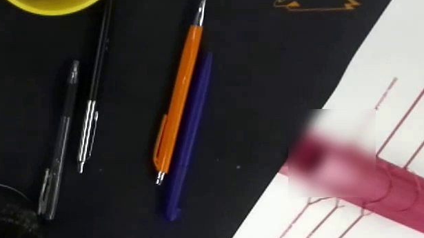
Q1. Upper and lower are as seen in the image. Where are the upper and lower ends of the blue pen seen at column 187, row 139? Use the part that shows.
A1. column 208, row 52 and column 166, row 220

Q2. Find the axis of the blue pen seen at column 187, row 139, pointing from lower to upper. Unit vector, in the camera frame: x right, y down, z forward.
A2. (0.21, -0.96, -0.19)

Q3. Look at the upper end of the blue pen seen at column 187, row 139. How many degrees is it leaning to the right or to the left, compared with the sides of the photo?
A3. right by 14°

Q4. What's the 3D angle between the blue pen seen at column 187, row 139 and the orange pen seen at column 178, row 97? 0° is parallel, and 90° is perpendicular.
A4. 2°

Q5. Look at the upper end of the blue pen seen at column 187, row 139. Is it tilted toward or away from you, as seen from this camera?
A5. toward

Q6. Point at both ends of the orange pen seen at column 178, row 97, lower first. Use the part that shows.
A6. column 155, row 183 and column 204, row 0

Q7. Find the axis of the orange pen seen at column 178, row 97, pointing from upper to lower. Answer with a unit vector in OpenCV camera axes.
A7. (-0.24, 0.95, 0.18)

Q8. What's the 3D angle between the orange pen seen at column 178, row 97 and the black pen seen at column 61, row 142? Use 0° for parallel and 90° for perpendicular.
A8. 3°

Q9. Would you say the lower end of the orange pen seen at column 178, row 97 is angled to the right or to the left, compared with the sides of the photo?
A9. left

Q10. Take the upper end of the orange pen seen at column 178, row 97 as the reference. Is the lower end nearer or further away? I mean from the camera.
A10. further away

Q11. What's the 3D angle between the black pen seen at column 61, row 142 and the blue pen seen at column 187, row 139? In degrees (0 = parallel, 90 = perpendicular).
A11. 4°

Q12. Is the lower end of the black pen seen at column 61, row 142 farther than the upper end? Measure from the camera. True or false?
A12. true

